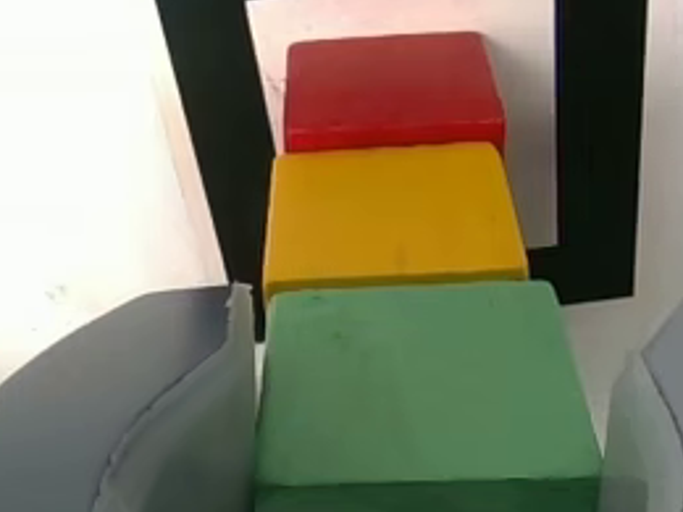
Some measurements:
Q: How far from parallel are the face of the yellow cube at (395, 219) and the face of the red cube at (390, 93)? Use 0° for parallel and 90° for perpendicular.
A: 5 degrees.
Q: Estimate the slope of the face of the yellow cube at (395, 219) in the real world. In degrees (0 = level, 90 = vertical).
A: 86 degrees.
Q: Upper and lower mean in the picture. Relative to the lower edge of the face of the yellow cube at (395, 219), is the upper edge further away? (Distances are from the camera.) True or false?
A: True.
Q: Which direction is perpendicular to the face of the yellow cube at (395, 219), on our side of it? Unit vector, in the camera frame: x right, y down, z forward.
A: x=-0.03, y=-0.86, z=-0.50
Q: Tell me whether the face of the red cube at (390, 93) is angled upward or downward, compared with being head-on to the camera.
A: Up.
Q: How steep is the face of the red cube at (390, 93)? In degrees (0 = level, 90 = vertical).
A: 89 degrees.
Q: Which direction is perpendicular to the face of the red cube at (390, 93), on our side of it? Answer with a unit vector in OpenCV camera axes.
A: x=-0.03, y=-0.82, z=-0.57
